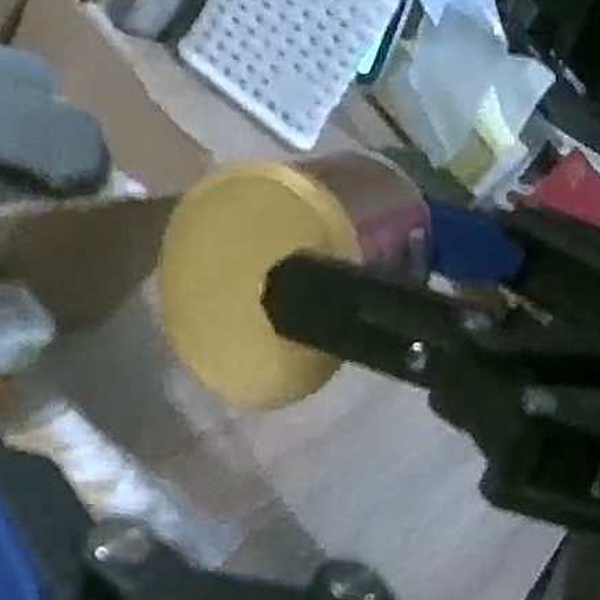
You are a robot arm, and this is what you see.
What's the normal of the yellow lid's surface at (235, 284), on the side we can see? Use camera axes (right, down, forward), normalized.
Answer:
[-0.28, 0.16, -0.95]
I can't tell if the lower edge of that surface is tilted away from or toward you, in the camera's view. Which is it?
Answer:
away from me
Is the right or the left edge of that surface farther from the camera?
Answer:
the left edge
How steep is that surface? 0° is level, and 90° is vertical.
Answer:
82 degrees
